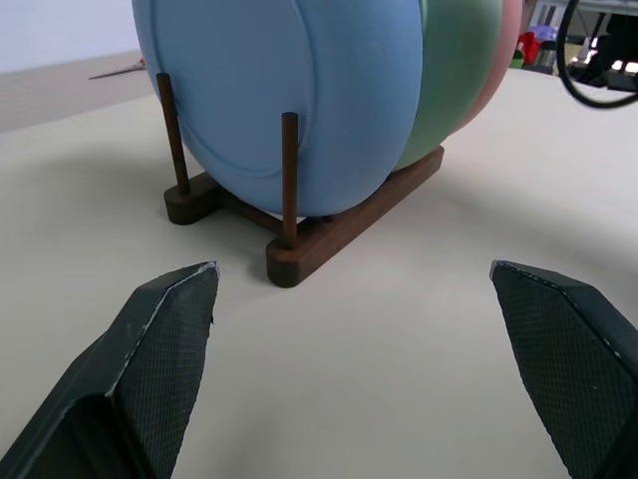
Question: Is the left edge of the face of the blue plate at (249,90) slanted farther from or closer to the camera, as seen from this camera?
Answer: Farther

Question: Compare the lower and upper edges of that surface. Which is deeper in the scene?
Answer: Lower

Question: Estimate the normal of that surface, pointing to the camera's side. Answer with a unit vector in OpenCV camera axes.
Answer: x=-0.64, y=0.47, z=-0.61

